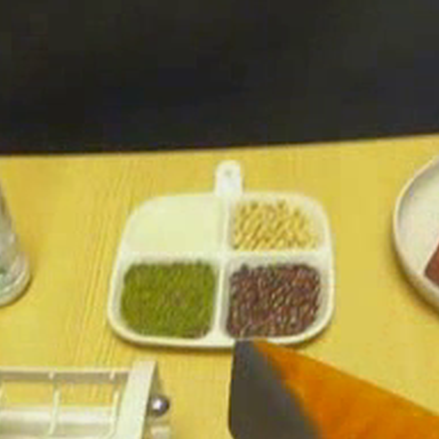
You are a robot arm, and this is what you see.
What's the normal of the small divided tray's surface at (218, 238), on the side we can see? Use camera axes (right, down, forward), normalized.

[-0.04, -0.71, -0.70]

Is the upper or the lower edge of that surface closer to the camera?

Lower

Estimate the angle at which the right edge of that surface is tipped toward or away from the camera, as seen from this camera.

Toward by 3 deg

